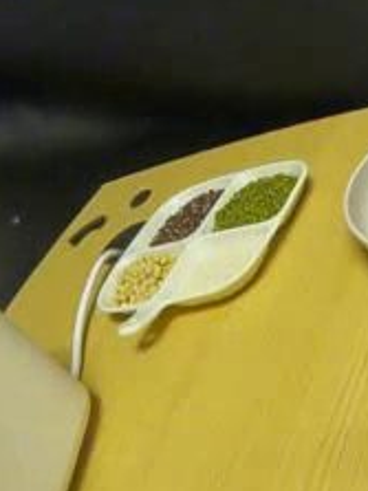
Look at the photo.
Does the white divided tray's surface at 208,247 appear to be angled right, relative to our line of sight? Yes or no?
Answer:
no
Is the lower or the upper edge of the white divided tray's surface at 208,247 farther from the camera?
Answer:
the upper edge
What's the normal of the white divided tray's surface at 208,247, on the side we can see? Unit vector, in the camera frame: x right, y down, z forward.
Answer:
x=-0.52, y=-0.74, z=-0.44
